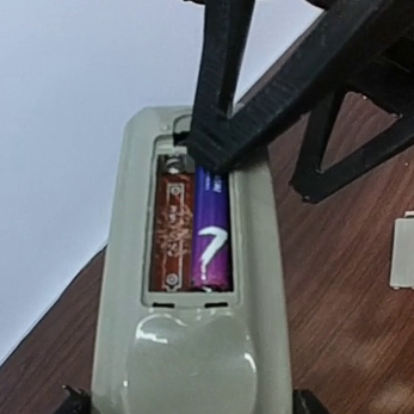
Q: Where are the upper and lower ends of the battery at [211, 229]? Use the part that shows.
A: [211, 166] and [210, 292]
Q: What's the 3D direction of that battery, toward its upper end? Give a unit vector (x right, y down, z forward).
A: x=0.01, y=-0.84, z=0.54
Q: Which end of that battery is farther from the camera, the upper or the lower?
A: Upper.
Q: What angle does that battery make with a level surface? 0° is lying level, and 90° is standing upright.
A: 12°.
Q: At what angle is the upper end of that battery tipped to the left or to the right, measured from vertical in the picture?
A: 0°.
